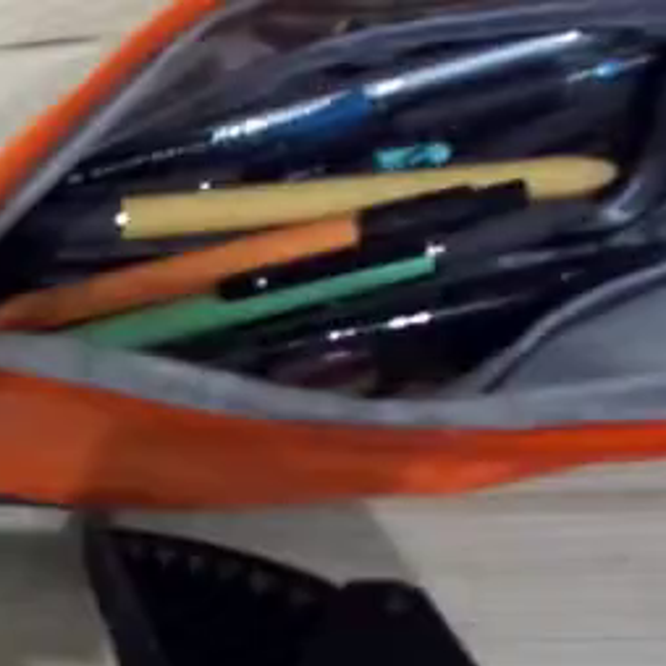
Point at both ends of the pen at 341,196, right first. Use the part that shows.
618,160 and 116,225
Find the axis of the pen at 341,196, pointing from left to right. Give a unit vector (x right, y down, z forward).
x=0.93, y=-0.09, z=0.35
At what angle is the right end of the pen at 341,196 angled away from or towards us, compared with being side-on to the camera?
22 degrees away
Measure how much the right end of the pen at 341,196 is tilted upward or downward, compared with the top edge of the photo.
7 degrees up
